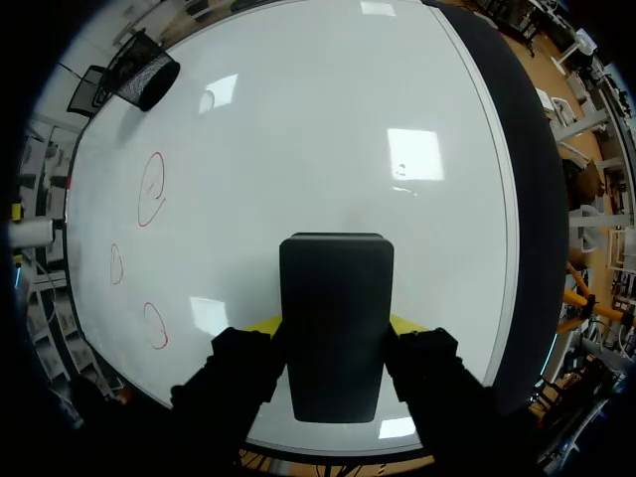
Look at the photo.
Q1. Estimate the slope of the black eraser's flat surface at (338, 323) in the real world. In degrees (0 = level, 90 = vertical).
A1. 5 degrees

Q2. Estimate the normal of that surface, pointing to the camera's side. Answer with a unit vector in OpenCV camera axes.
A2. x=-0.06, y=0.01, z=-1.00

